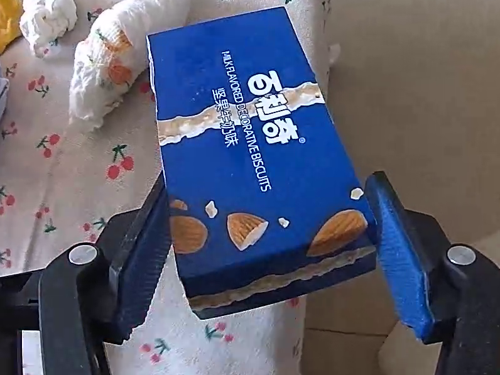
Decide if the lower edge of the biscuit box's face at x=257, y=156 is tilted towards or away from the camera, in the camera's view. Towards
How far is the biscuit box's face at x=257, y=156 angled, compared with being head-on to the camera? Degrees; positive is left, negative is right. 3
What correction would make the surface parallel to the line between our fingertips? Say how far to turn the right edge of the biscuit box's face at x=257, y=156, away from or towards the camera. Turn it 1° away from the camera
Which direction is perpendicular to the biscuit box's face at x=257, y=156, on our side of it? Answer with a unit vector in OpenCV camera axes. (-0.06, -0.36, -0.93)
